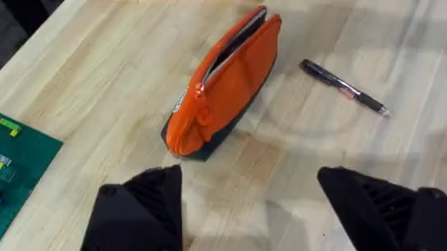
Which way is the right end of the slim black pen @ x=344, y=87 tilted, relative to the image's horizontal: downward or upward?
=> Downward
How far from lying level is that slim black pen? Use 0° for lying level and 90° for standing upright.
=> 0 degrees
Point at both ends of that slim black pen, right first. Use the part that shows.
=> x=391, y=115 and x=301, y=62
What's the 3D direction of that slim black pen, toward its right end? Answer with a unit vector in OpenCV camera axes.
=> x=0.79, y=0.57, z=-0.22
